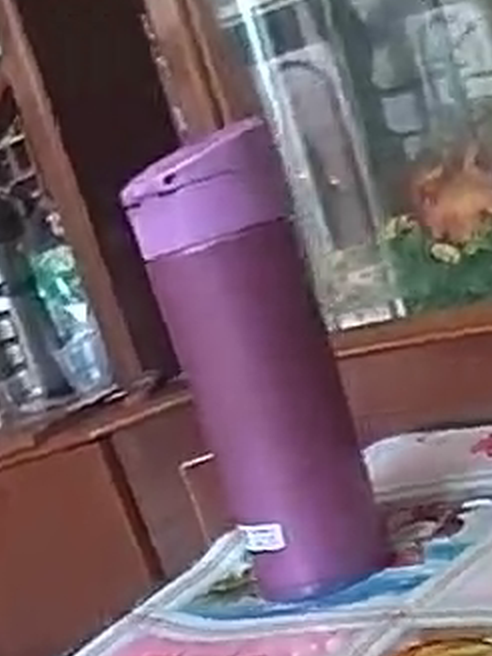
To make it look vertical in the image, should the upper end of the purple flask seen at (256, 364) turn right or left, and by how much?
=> Turn it 18 degrees right
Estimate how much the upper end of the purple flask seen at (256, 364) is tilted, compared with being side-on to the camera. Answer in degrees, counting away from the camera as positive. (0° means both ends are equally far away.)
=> -7
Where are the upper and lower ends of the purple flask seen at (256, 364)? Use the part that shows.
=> (183, 142) and (330, 590)
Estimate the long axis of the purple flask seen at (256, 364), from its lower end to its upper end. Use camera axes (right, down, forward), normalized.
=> x=-0.31, y=-0.95, z=-0.09
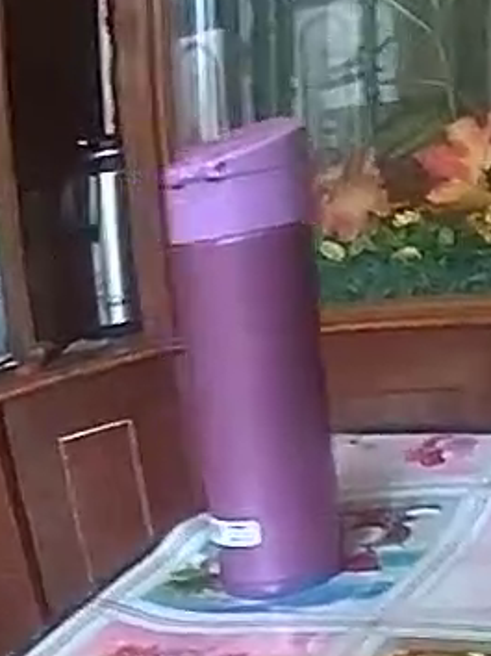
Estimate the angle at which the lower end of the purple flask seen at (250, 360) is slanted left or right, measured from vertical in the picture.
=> 7 degrees right
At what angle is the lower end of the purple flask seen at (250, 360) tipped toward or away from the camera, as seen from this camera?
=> 11 degrees away from the camera
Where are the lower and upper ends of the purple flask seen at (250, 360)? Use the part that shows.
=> (283, 594) and (229, 128)
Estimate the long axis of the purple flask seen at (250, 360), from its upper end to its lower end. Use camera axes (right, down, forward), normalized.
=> x=0.15, y=0.98, z=0.15
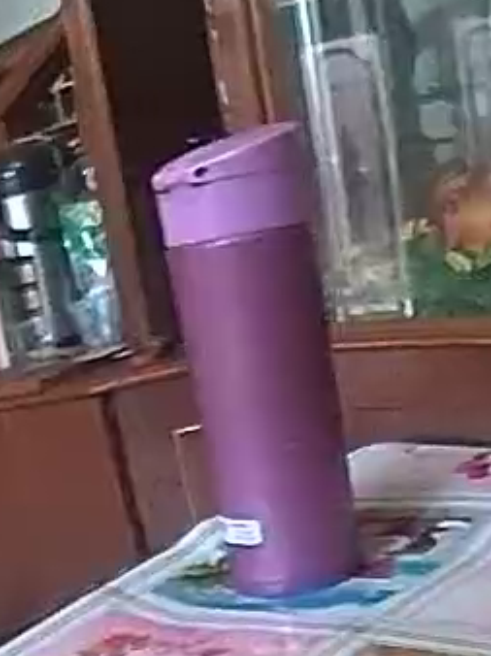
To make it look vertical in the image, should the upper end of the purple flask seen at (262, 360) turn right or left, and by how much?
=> Turn it 9 degrees right
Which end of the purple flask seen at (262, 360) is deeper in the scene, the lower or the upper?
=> The lower end
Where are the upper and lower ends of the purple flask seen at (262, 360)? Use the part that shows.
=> (226, 129) and (301, 596)
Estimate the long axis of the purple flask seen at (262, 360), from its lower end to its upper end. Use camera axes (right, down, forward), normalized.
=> x=-0.17, y=-0.98, z=-0.11
